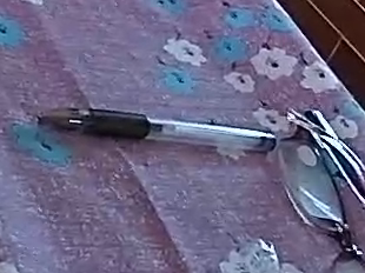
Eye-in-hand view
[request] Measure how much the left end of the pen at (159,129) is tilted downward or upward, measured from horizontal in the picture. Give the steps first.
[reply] Ends: left (38,115); right (278,144)
Result: 7 degrees up
